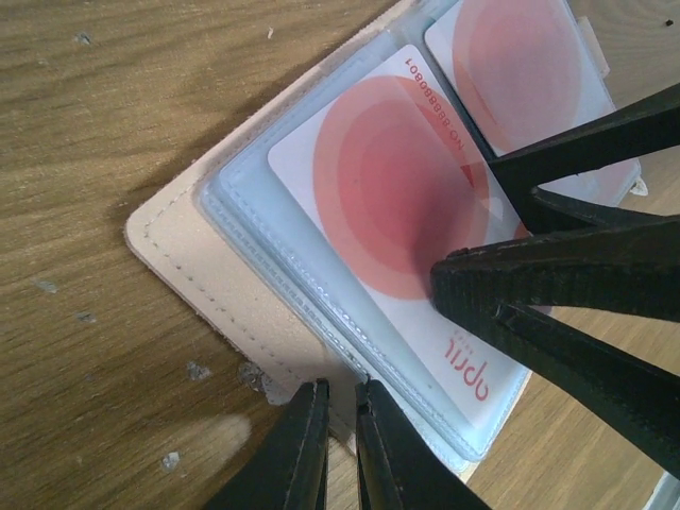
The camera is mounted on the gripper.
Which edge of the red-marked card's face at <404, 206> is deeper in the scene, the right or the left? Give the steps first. Normal (right, down, forward): x=0.48, y=-0.07, z=-0.88
Result: the right edge
